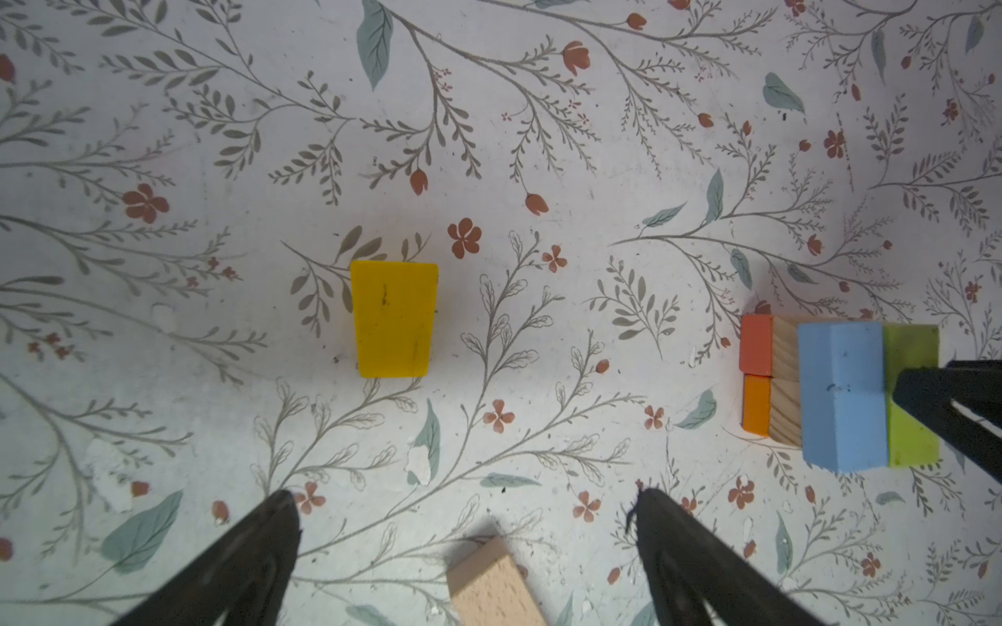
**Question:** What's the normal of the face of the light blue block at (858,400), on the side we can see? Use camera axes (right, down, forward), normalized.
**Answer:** (0.27, 0.00, -0.96)

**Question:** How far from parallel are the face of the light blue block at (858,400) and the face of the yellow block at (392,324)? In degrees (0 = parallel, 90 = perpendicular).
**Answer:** 44 degrees

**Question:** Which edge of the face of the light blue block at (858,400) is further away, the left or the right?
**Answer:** the right edge

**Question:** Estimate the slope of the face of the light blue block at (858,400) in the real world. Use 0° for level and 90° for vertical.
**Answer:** 1 degree

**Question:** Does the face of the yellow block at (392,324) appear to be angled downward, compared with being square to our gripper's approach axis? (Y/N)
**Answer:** Y

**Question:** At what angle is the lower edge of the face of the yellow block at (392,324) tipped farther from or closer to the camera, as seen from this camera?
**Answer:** 45 degrees farther from the camera

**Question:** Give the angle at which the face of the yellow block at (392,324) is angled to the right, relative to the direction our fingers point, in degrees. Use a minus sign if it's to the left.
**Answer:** 7

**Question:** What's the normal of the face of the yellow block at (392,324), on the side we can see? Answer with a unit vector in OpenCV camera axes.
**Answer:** (0.19, 0.69, -0.70)

